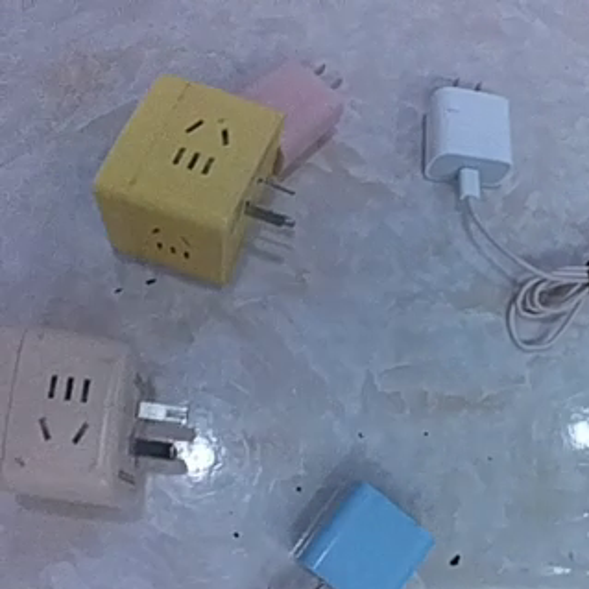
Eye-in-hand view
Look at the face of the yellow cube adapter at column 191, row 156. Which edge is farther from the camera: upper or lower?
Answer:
upper
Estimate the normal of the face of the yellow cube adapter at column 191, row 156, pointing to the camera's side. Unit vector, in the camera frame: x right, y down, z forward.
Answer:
(0.09, -0.33, -0.94)
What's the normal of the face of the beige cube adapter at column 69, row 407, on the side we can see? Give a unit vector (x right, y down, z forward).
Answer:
(0.11, -0.34, -0.93)
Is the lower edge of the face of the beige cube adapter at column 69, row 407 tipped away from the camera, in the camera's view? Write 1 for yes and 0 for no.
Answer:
0
